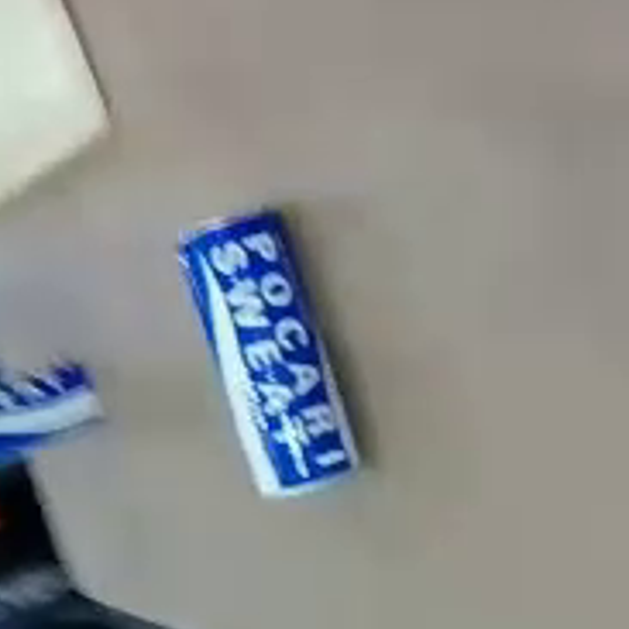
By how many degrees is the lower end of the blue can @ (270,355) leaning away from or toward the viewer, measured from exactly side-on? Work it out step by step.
Ends: lower (311,490); upper (224,221)
Axis, upper to lower (right, down, forward): x=0.30, y=0.95, z=-0.04
Result: 1° toward the viewer
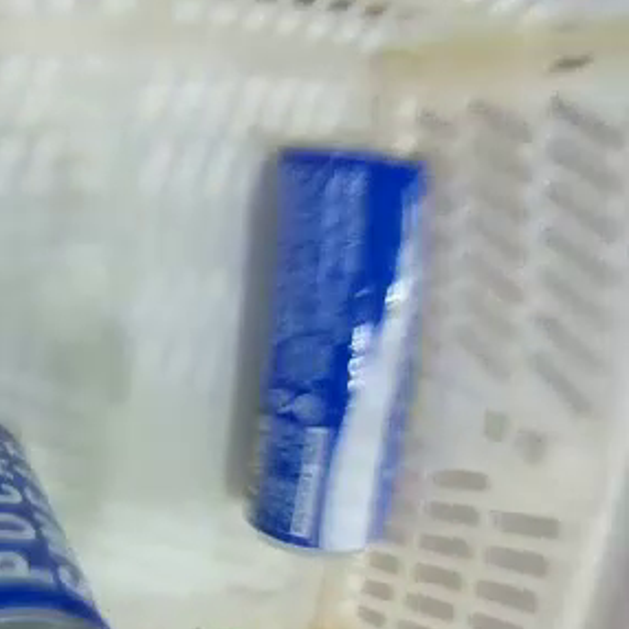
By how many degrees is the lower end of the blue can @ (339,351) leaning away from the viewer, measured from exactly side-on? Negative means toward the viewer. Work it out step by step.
Ends: lower (307,548); upper (354,151)
Axis, upper to lower (right, down, forward): x=-0.11, y=0.99, z=0.13
Result: 10
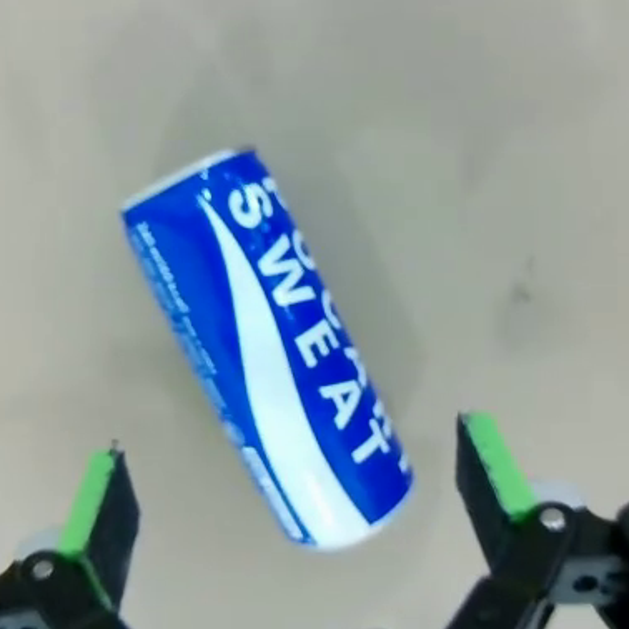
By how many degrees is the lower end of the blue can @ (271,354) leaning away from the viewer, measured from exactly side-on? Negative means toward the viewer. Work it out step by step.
Ends: lower (365,537); upper (182,169)
Axis, upper to lower (right, down, forward): x=0.42, y=0.89, z=0.20
Result: 15
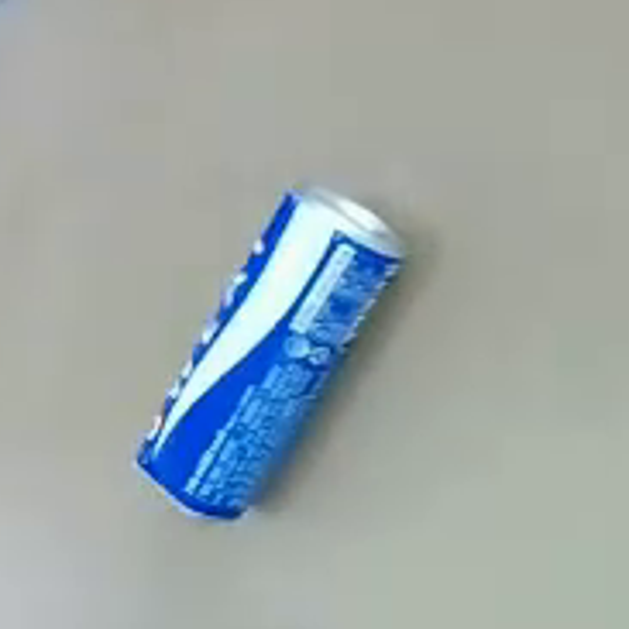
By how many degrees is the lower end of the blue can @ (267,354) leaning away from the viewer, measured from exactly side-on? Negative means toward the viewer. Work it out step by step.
Ends: lower (183,506); upper (354,203)
Axis, upper to lower (right, down, forward): x=-0.49, y=0.84, z=0.24
Result: 17
